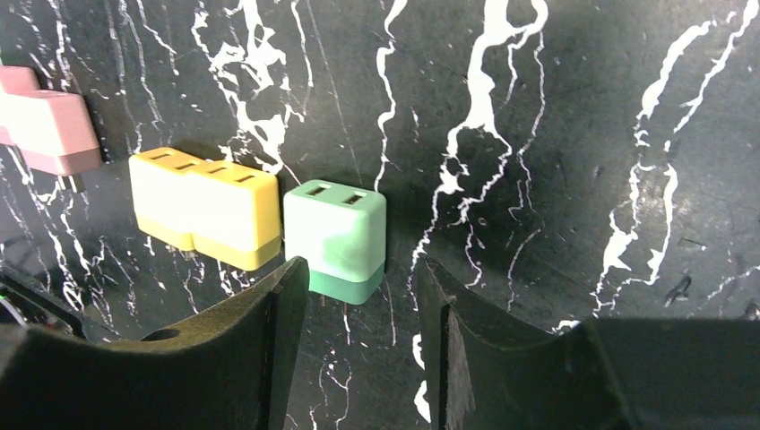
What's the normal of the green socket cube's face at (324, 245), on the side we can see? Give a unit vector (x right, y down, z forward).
(-0.39, 0.33, -0.86)
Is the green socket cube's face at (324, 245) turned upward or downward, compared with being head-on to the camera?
downward
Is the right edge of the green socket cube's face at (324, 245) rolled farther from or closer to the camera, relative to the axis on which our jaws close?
closer to the camera
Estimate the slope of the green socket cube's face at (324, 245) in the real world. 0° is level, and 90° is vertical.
6°
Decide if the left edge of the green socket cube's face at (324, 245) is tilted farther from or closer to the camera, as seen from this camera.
farther from the camera
